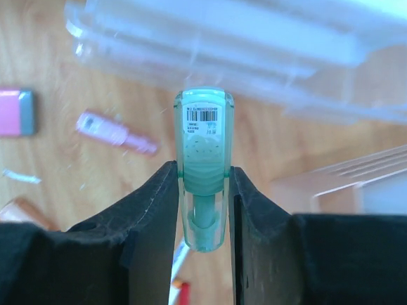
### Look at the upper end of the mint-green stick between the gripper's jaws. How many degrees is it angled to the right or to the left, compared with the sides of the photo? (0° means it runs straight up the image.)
0 deg.

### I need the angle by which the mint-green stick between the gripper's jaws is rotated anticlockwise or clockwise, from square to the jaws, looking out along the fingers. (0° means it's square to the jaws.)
1 deg clockwise.

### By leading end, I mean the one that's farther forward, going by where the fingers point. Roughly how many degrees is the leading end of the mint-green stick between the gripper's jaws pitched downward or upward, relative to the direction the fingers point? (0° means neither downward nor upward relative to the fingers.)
59 deg up.

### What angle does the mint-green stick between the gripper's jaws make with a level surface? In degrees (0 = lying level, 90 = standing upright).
17 deg.

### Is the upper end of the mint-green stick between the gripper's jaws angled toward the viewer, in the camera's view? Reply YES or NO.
YES

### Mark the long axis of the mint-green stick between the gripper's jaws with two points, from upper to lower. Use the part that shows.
column 204, row 86 and column 205, row 252

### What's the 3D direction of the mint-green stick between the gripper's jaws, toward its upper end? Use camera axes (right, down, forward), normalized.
(-0.01, -0.92, -0.38)

